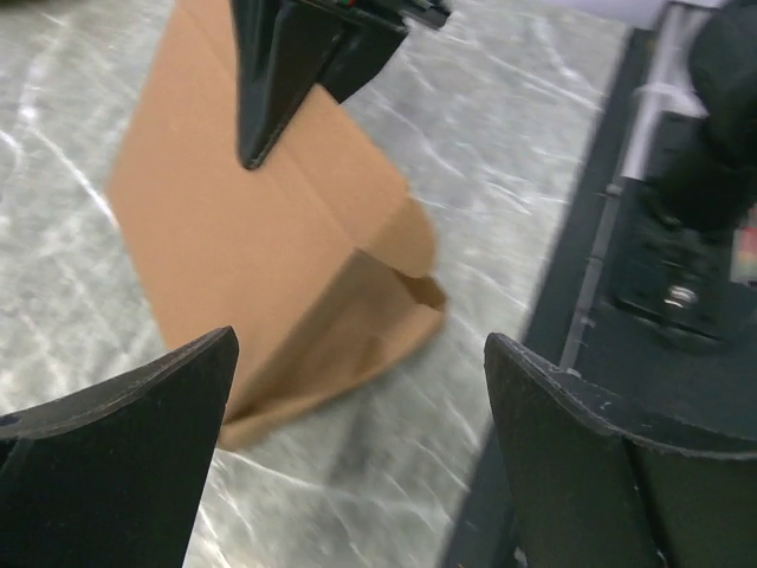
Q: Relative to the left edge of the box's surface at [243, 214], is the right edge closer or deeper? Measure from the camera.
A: closer
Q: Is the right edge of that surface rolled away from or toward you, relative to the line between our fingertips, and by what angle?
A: toward me by 39°
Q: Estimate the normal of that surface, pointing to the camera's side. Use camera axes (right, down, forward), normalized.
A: (-0.63, 0.02, -0.77)
